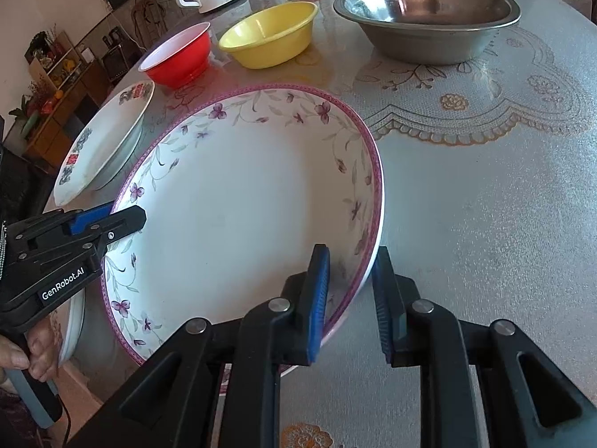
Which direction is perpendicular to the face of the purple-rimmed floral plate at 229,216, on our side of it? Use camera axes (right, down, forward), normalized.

(-0.33, -0.39, -0.86)

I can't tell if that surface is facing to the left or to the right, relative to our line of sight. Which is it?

Left.

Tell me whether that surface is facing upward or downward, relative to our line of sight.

Up.

